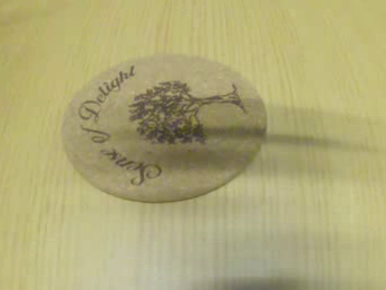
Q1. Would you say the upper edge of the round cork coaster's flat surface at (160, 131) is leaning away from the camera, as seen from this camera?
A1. Yes

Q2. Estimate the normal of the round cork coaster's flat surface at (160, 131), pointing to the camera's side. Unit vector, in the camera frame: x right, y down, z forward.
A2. (-0.01, -0.49, -0.87)

